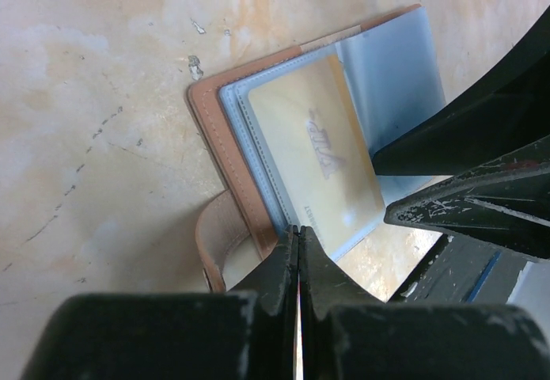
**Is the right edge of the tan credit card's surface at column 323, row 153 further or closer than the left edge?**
further

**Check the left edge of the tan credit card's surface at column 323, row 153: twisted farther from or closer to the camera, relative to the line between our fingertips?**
closer

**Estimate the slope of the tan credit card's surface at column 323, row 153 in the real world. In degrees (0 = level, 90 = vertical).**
2 degrees

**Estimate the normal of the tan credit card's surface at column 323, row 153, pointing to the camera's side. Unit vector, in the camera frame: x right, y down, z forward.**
[0.54, 0.05, -0.84]

